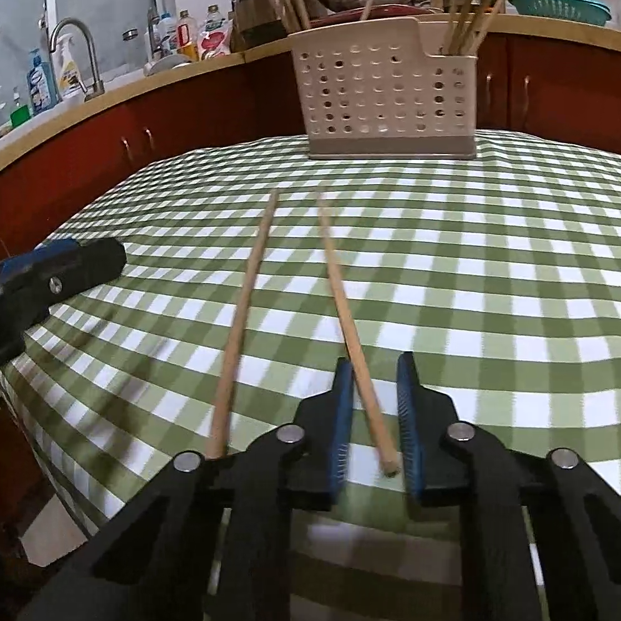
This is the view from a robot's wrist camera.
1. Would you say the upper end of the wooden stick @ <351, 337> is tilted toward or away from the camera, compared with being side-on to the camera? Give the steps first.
Ends: upper <316, 198>; lower <391, 475>
Axis, lower to upper (right, down, forward): (-0.09, -0.64, 0.76)
Result: away from the camera
